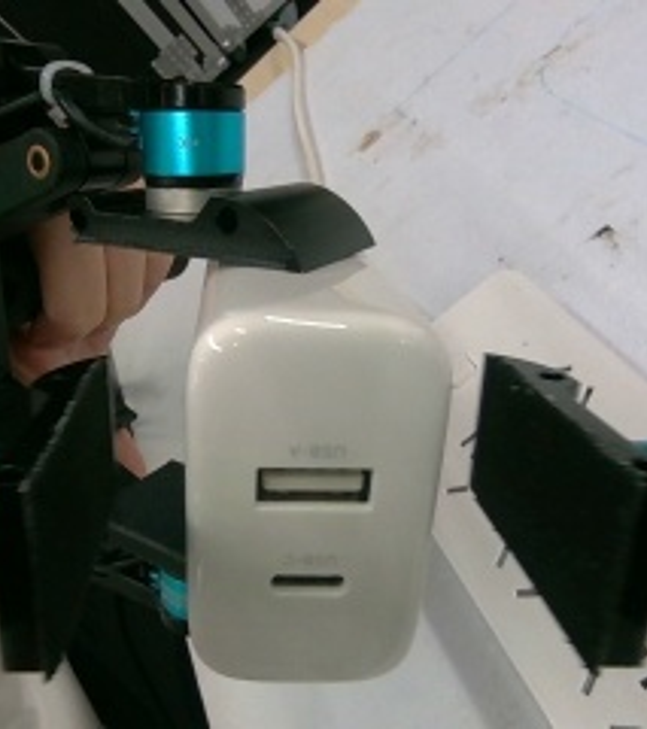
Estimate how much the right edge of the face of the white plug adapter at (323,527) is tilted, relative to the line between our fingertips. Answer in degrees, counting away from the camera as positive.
0

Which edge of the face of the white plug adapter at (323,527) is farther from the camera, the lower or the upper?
Lower

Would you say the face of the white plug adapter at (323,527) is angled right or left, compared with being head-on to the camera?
Right

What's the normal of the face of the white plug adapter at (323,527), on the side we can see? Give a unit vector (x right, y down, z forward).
(0.15, 0.28, -0.95)

